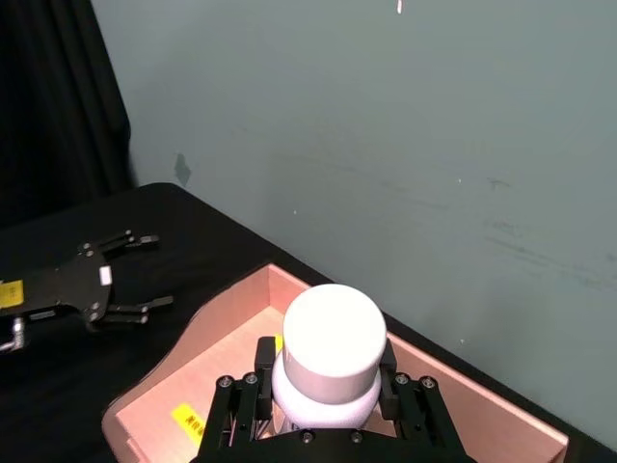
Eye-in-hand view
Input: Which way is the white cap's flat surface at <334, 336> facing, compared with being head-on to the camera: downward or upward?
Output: upward
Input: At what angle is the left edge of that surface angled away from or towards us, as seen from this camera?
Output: 3 degrees towards us
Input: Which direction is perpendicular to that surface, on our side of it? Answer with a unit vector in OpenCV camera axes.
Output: (0.00, -0.76, -0.65)
